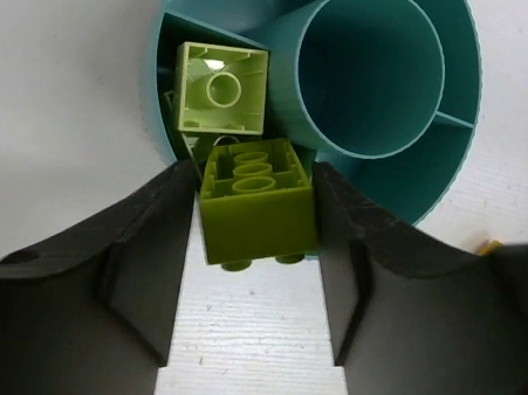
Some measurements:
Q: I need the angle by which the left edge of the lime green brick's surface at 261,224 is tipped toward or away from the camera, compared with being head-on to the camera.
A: toward by 3 degrees
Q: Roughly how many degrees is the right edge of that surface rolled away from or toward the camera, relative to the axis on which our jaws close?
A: away by 4 degrees
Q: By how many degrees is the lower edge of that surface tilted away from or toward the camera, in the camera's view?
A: away by 16 degrees
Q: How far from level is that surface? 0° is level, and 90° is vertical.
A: 18 degrees
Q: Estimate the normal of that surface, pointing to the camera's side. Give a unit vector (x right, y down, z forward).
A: x=0.05, y=0.22, z=-0.97
